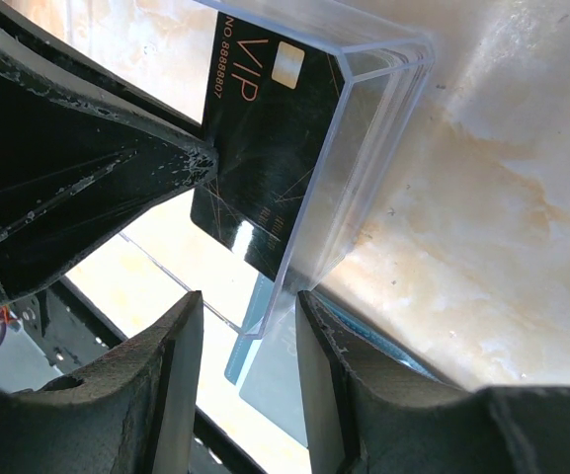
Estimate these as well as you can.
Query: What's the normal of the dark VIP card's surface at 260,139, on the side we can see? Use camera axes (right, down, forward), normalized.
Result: (-0.57, 0.38, -0.73)
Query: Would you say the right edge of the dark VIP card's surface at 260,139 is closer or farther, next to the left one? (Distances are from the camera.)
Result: Closer.
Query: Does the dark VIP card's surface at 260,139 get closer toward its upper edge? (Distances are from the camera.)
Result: Yes.
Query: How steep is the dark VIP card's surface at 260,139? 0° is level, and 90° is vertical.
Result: 1 deg.
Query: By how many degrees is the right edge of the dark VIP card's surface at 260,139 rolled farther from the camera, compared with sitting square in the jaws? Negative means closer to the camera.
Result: -38
